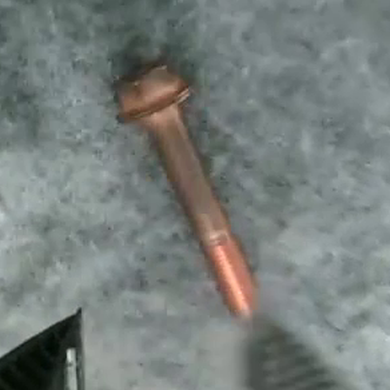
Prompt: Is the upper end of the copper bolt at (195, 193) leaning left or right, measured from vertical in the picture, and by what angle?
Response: Left by 25°

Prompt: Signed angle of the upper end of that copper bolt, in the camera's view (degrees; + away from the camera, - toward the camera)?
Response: -20

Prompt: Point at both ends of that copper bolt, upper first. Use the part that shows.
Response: (139, 70) and (251, 314)

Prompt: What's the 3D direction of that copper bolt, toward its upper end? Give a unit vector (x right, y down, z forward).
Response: (-0.39, -0.86, -0.32)

